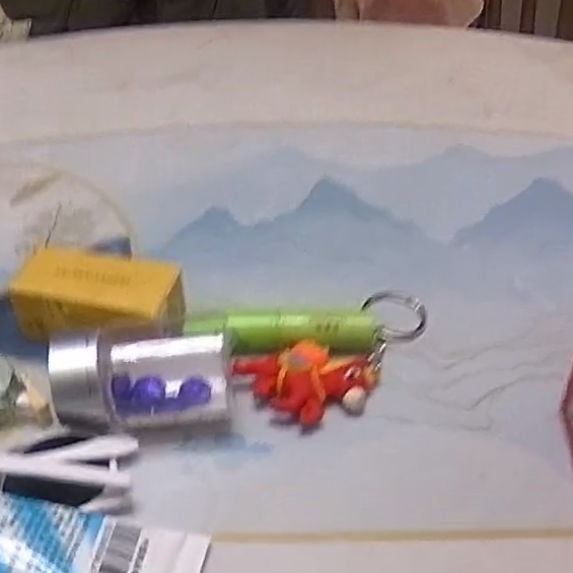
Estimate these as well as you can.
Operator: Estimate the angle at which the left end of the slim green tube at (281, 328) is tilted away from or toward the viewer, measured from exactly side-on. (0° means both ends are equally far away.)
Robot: Toward the viewer by 2°.
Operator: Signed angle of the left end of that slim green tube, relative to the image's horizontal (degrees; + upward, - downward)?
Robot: 1
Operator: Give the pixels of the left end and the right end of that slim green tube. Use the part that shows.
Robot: (182, 327) and (379, 332)
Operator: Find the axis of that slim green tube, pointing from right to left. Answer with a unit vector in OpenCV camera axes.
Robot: (-1.00, -0.01, -0.05)
